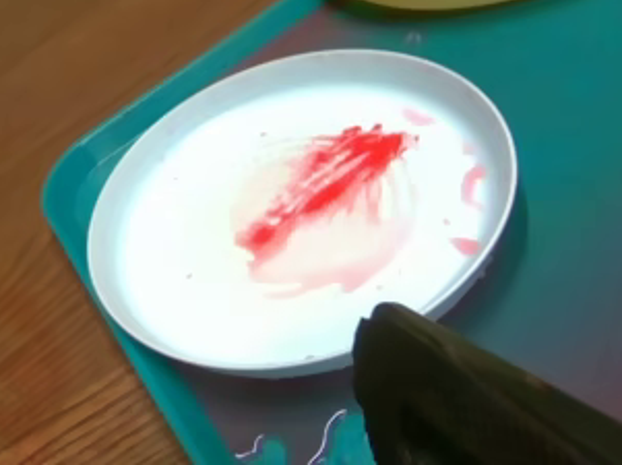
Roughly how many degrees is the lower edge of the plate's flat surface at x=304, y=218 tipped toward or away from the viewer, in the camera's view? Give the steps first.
Normal (right, down, forward): [-0.28, -0.62, -0.74]
Result: toward the viewer by 41 degrees
